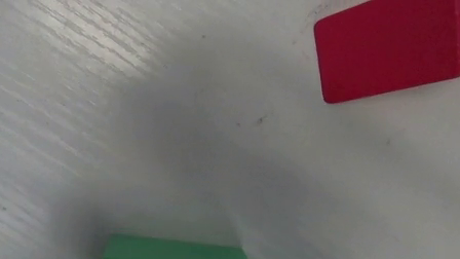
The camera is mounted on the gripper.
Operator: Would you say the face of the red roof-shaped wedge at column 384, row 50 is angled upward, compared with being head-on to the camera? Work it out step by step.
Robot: Normal (right, down, forward): (-0.62, 0.31, -0.72)
Result: No
